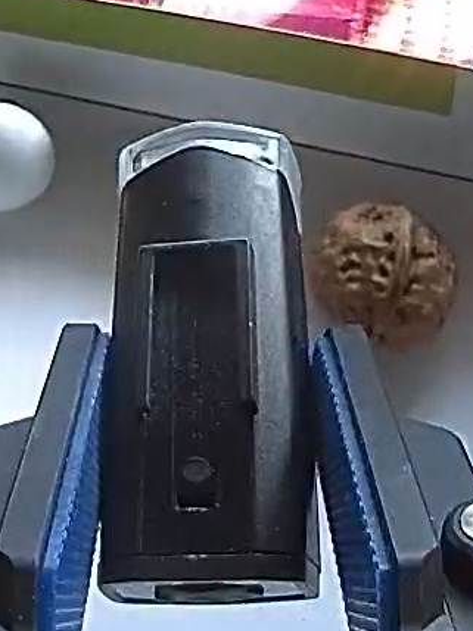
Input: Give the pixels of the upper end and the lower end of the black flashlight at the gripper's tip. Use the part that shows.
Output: (215,123) and (203,604)
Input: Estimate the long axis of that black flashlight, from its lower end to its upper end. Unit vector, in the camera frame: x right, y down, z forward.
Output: x=0.01, y=-0.91, z=0.42
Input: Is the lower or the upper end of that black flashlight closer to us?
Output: lower
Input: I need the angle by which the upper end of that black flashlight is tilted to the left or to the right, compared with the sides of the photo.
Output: 1° right
